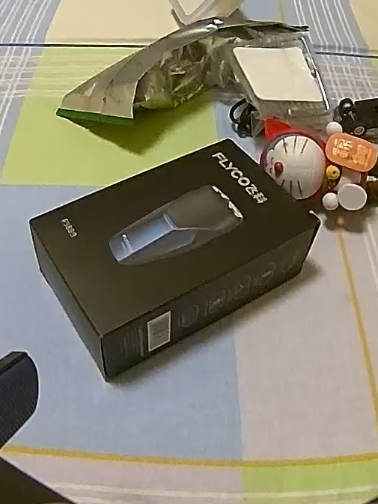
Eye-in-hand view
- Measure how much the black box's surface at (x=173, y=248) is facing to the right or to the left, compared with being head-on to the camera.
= Right by 1°
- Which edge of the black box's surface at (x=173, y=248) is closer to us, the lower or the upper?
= Lower
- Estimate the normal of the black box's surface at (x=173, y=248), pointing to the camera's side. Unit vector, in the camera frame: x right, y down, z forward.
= x=0.04, y=-0.59, z=-0.80
